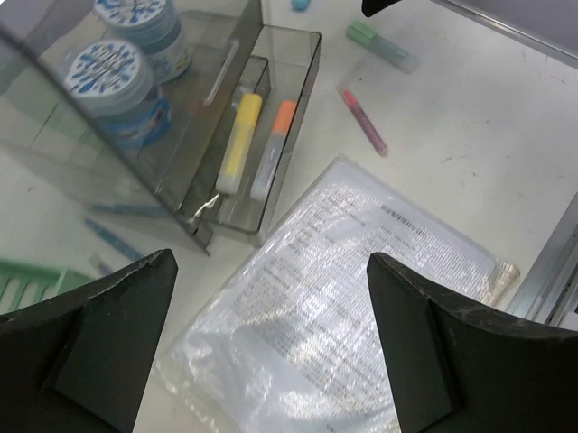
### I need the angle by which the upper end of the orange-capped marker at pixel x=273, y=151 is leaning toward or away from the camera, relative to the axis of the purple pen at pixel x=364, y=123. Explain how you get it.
Ends: upper x=289, y=99; lower x=257, y=200
Axis, lower to upper (right, down, forward): [0.27, -0.92, 0.29]
Other ends: upper x=343, y=90; lower x=385, y=155
Other axis, lower to upper: [-0.41, -0.85, 0.34]
Result: Toward the camera by 4°.

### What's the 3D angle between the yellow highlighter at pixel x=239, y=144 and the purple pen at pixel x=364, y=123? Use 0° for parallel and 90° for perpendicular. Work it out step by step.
Ends: upper x=254, y=93; lower x=224, y=193
Axis, lower to upper (right, down, forward): [0.22, -0.93, 0.30]
Other ends: upper x=343, y=90; lower x=385, y=155
Other axis, lower to upper: [-0.41, -0.85, 0.34]
Result: 37°.

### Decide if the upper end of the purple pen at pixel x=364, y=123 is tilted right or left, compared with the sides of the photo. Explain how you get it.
Ends: upper x=343, y=90; lower x=385, y=155
Result: Left.

